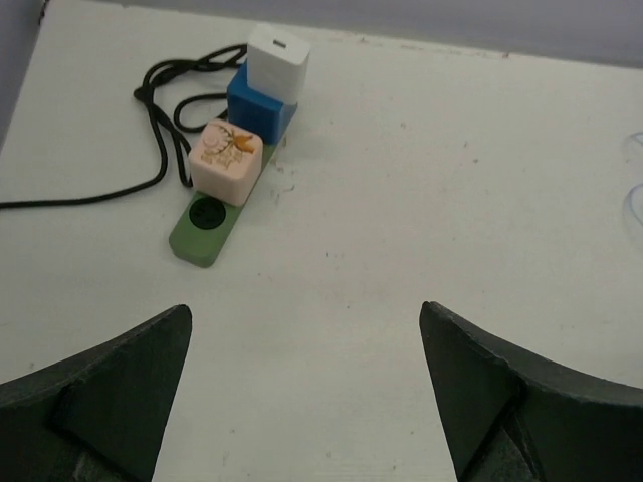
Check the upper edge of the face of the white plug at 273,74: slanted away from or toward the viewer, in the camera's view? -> toward the viewer
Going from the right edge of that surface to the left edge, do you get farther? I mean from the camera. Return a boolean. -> true
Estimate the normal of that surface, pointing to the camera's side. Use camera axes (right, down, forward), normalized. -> (-0.32, 0.86, -0.41)
